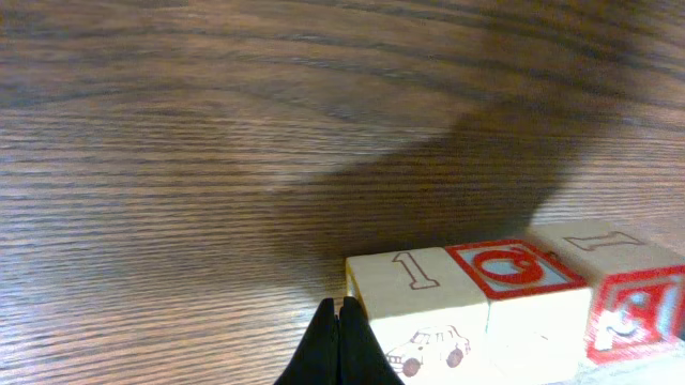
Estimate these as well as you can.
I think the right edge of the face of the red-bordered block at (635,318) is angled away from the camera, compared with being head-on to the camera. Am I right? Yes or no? yes
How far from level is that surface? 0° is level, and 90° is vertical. 14 degrees
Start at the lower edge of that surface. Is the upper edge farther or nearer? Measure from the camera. nearer
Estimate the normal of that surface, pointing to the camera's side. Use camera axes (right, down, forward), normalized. [0.12, 0.20, -0.97]
